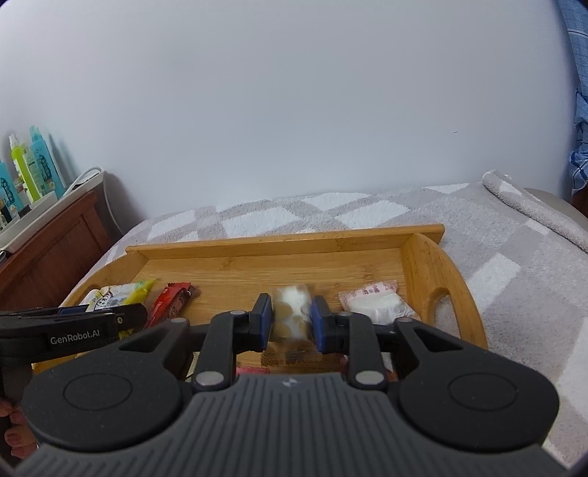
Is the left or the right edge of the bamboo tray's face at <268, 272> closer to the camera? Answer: right
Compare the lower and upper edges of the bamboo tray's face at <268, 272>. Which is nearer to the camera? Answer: lower
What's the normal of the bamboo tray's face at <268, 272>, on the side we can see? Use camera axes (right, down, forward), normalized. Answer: x=-0.21, y=-0.80, z=-0.55
